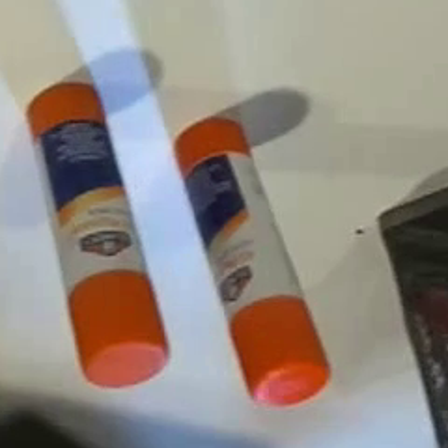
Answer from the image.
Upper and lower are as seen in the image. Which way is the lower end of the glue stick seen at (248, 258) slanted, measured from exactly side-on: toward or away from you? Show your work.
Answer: Ends: lower (293, 403); upper (204, 119)
Axis, upper to lower (right, down, forward): [0.23, 0.78, -0.58]
Result: toward
